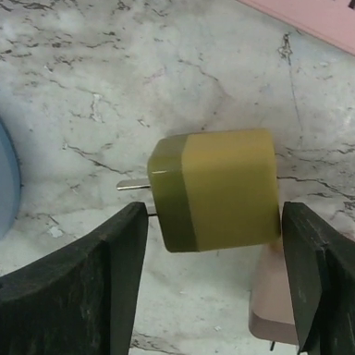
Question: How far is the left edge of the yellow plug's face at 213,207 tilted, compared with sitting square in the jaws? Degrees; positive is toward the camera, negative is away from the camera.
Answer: -1

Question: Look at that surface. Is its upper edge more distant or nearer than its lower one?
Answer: Nearer

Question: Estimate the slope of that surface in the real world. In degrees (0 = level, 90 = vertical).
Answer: 5 degrees

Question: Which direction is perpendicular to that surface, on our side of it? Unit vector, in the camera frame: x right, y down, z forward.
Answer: x=-0.13, y=0.41, z=-0.90

